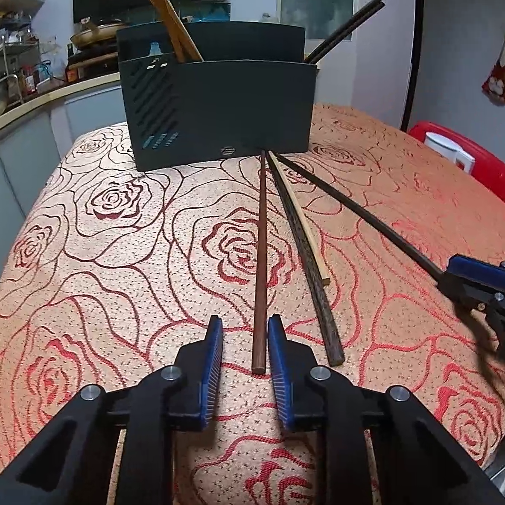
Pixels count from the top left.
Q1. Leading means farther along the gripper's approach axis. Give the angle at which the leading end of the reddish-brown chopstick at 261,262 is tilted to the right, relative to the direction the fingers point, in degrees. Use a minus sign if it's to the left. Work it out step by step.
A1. Ends: upper 263,150; lower 258,374
Axis, lower to upper (right, down, forward): [0.04, -0.68, 0.73]
Fingers: [-0.05, -0.24, 0.97]
Result: 5

